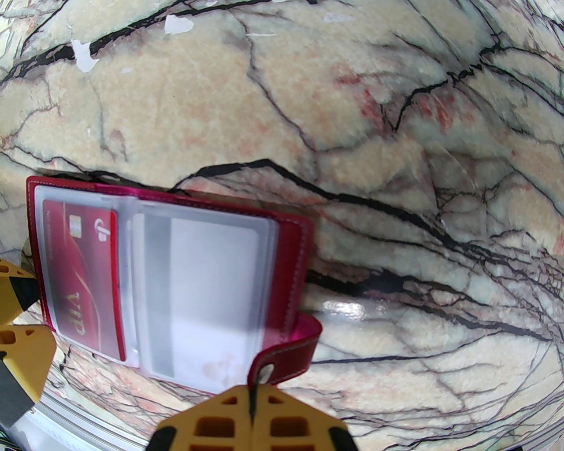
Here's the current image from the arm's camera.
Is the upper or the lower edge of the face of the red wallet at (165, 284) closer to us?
upper
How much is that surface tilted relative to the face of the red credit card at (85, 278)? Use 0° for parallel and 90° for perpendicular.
1°
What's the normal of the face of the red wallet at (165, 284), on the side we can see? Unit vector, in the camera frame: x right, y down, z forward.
[-0.06, 0.21, -0.98]
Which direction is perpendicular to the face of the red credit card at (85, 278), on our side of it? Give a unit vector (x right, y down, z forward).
[-0.07, 0.22, -0.97]
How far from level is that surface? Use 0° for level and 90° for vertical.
0°
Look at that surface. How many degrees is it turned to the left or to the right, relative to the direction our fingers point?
left by 10°
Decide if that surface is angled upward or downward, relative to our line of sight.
down
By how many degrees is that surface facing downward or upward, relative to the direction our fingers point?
up by 14°
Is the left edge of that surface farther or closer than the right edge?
farther
